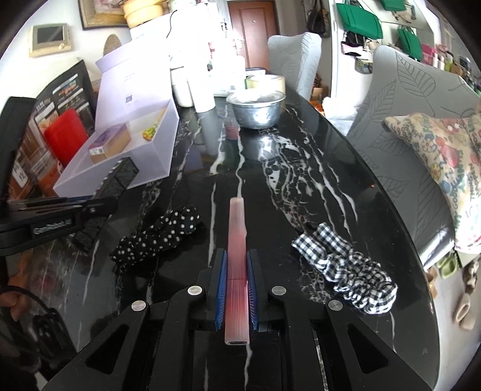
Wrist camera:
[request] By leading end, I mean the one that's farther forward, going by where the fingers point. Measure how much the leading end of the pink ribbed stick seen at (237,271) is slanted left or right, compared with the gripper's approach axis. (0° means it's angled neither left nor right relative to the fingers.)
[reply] 1° right
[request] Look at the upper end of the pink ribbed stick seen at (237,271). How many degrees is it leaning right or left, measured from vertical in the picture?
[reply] 0°
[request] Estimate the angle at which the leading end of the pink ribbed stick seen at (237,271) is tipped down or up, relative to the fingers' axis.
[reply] 29° up
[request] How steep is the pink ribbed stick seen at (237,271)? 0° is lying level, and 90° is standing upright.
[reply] 6°
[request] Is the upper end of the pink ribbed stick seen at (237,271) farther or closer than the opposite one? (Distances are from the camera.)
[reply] farther
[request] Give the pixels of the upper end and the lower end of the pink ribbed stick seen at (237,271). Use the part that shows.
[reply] (237,197) and (236,344)
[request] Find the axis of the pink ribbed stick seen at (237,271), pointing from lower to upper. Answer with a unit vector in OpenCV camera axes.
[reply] (-0.01, -0.65, 0.76)
